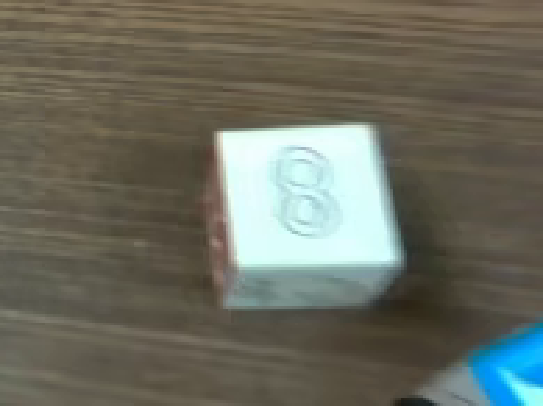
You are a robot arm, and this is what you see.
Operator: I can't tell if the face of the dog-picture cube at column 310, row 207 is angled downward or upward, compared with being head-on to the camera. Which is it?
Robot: up
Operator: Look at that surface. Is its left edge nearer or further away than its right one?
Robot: nearer
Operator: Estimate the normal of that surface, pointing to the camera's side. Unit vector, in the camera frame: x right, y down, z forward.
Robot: x=0.15, y=-0.36, z=-0.92
